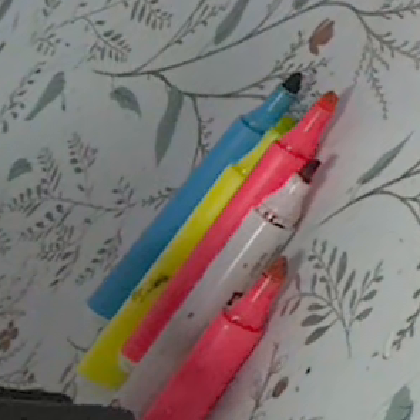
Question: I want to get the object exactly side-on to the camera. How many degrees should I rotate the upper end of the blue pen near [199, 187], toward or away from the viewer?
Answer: Turn it 22 degrees away from the viewer

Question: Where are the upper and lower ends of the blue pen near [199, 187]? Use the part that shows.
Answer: [299, 73] and [89, 313]

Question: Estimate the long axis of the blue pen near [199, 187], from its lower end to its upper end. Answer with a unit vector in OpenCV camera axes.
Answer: x=0.55, y=-0.74, z=-0.38

